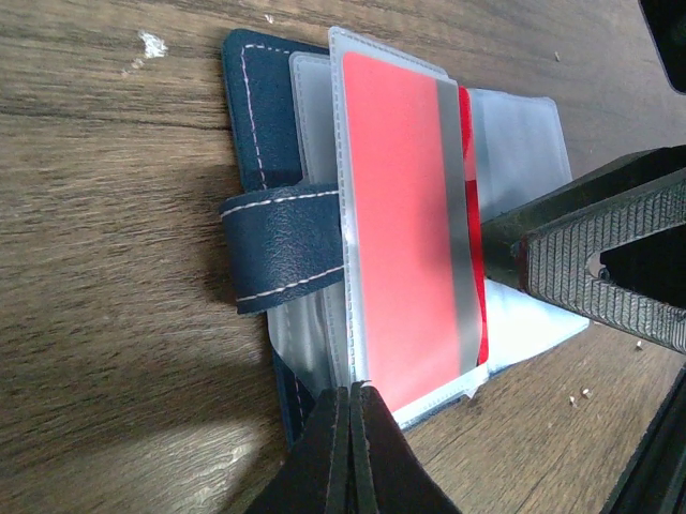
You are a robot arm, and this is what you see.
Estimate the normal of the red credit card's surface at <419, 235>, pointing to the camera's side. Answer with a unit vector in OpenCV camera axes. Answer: [0.65, -0.02, -0.76]
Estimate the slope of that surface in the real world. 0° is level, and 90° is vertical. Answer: 7°
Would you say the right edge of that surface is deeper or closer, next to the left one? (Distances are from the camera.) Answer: deeper
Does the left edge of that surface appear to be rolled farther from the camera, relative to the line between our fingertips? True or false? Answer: false
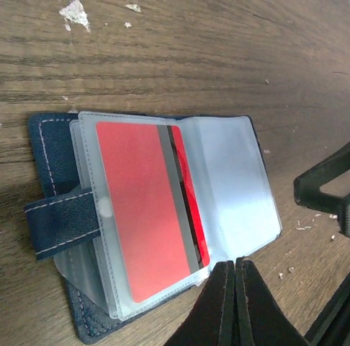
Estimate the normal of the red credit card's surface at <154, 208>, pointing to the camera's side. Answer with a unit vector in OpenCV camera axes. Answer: [0.63, -0.21, -0.75]
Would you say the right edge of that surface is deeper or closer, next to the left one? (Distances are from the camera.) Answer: deeper
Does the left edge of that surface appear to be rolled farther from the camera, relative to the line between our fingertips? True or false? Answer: false
